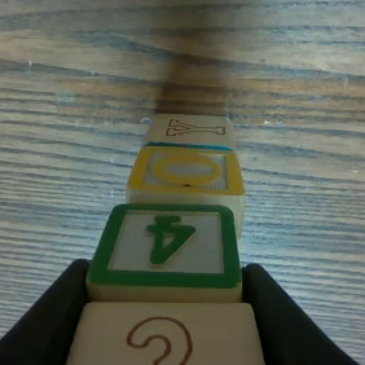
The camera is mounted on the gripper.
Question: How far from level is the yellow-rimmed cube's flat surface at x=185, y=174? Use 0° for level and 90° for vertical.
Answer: 88 degrees

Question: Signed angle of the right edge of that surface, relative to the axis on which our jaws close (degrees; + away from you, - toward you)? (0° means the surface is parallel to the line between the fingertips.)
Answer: 3

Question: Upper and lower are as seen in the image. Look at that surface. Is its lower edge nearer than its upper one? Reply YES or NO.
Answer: YES

